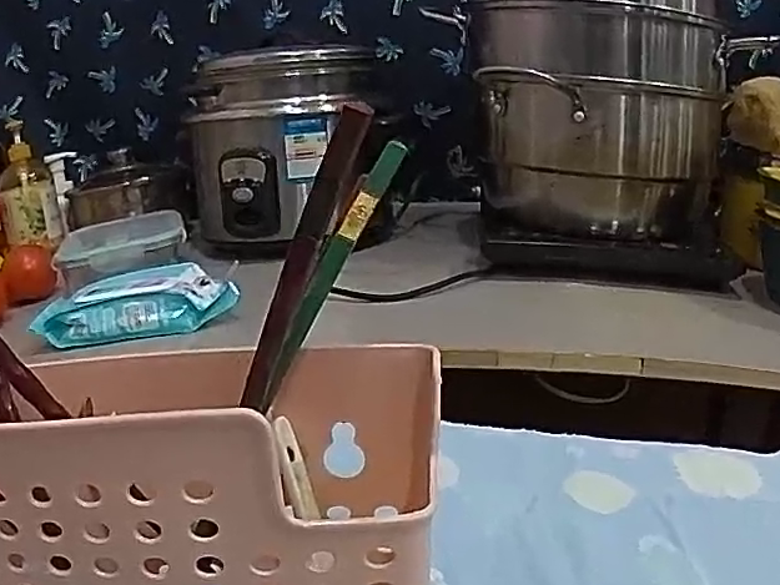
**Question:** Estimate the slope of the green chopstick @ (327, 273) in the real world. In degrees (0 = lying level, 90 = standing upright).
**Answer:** 56°

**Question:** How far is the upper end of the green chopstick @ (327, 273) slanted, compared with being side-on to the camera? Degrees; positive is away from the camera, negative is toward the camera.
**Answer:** 1

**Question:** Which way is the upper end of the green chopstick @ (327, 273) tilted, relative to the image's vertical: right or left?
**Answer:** Right

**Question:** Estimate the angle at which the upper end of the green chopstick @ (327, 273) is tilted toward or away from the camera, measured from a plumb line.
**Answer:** Away from the camera by 17°

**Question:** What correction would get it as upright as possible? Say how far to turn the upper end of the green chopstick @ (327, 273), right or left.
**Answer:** Turn it left by 31°

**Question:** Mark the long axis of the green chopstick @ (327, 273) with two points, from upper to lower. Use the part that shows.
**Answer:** (399, 140) and (259, 410)

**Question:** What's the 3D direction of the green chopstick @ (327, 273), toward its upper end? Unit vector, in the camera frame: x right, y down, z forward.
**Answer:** (0.45, -0.89, 0.03)

